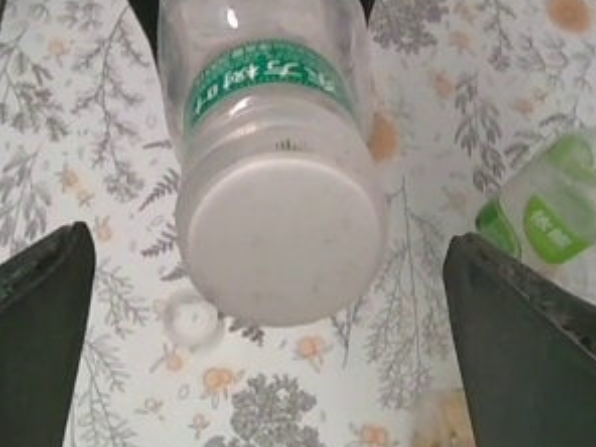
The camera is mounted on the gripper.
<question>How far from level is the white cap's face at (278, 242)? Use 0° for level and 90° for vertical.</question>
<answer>51°</answer>
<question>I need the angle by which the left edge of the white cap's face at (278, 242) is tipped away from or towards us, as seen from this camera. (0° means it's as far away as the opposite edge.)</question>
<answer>towards us by 9°</answer>
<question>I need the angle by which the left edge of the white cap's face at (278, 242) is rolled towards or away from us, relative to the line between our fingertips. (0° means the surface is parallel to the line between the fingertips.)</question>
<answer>towards us by 8°</answer>
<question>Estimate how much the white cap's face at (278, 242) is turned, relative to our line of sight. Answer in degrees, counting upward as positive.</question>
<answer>-31</answer>
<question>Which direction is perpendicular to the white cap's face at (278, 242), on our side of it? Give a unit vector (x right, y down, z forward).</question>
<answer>(0.15, 0.49, -0.86)</answer>
